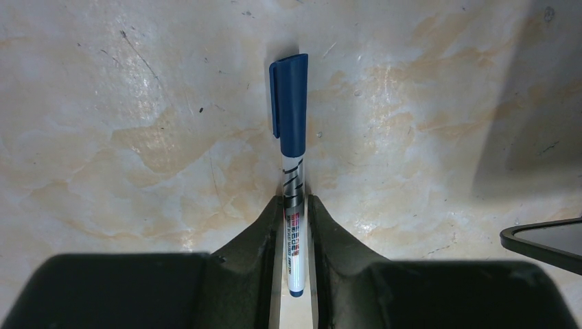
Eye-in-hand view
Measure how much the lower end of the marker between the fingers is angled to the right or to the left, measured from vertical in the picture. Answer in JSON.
{"direction": "right", "degrees": 3}

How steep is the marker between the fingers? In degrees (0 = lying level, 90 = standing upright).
3 degrees

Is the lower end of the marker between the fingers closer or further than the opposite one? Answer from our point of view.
further

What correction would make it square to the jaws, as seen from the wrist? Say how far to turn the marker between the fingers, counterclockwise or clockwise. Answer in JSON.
{"turn": "CW", "degrees": 2}

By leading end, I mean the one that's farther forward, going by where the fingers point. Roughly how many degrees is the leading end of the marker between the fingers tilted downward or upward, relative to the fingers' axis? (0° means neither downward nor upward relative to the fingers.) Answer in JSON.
{"direction": "up", "degrees": 69}

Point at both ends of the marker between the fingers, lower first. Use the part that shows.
column 298, row 296 and column 286, row 54

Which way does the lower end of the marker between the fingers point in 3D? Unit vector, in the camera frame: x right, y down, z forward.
(0.04, 0.88, 0.47)

